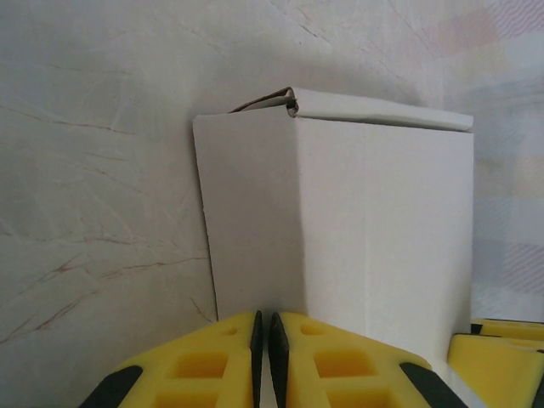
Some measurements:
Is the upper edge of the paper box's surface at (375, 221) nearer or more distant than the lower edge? Nearer
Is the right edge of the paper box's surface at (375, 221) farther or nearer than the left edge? Farther
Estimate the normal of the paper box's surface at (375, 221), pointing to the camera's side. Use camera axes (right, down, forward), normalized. [0.67, 0.07, -0.74]
